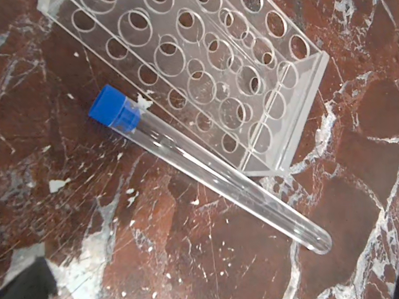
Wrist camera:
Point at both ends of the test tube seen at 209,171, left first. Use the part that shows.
96,97 and 329,249
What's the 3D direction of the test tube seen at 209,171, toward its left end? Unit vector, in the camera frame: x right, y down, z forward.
(-0.77, -0.48, -0.43)
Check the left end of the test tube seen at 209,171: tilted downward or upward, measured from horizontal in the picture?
Upward
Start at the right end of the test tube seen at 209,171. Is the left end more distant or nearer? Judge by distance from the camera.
Nearer
